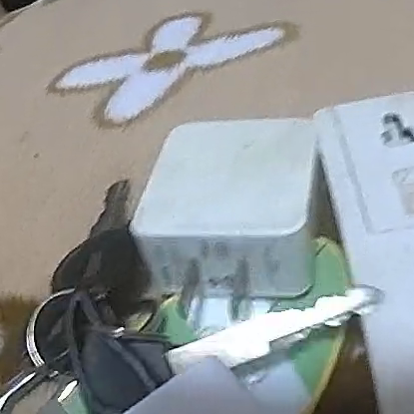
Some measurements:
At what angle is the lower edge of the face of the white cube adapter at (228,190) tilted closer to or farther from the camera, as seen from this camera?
49° closer
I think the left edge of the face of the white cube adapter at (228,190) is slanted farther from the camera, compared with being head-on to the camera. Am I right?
yes
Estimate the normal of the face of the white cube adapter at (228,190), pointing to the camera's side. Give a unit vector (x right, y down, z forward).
[-0.18, -0.72, -0.67]
